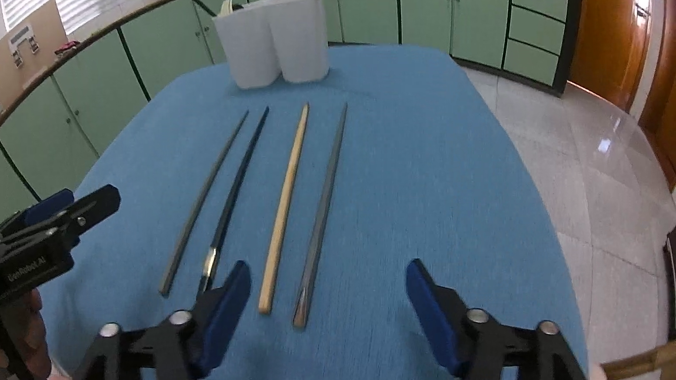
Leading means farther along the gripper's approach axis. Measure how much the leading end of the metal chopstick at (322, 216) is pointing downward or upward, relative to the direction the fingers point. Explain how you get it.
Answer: Ends: upper (345, 102); lower (298, 329)
Axis, lower to upper (right, down, forward): x=0.13, y=-0.73, z=0.67
Fingers: x=-0.04, y=-0.24, z=0.97
Result: 33° up
